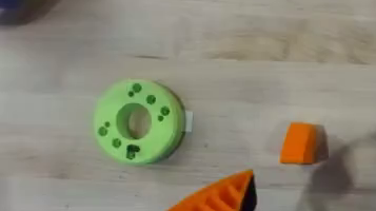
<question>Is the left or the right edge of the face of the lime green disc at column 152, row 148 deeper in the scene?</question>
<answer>Left</answer>
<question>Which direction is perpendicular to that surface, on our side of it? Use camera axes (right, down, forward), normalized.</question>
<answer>(-0.41, -0.16, -0.90)</answer>
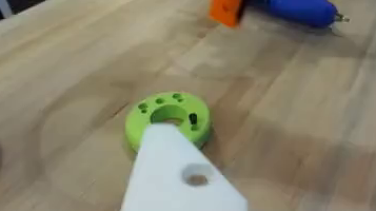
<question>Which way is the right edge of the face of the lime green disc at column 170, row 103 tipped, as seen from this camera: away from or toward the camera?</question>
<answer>Toward</answer>
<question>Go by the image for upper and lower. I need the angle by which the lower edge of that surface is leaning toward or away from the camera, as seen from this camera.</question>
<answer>Toward by 50°</answer>
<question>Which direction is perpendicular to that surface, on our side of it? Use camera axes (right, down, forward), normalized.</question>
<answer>(-0.11, -0.76, -0.64)</answer>
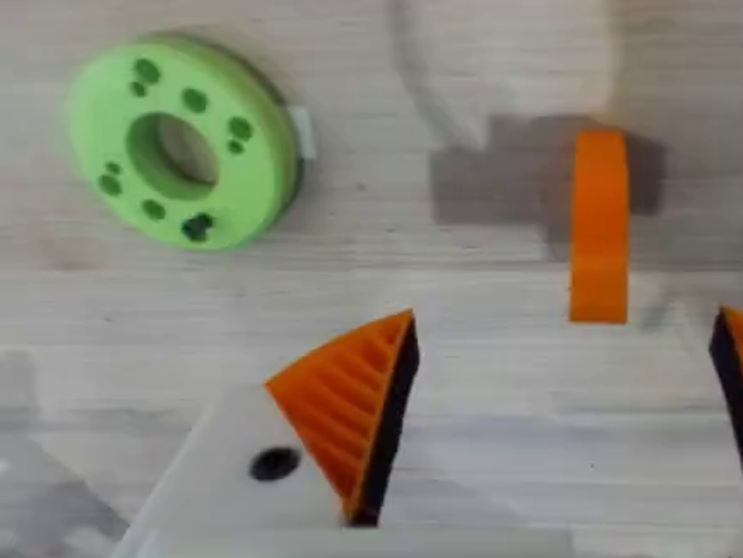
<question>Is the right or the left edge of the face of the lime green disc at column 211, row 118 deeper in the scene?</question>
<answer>Left</answer>
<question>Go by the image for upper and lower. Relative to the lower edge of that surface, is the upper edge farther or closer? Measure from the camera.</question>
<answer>Closer</answer>
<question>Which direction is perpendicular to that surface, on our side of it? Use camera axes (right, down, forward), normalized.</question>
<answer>(-0.31, 0.48, -0.82)</answer>
